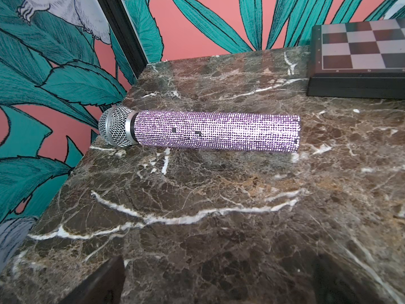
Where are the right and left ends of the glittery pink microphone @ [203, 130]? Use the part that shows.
[300, 136] and [98, 124]
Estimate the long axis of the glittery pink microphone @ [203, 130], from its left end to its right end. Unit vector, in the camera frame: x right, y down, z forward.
[0.95, 0.08, -0.29]
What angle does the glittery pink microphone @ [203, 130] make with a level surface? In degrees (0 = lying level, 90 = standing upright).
3°
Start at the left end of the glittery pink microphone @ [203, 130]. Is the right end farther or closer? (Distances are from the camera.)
closer
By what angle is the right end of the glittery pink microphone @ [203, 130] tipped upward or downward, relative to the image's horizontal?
downward by 3°
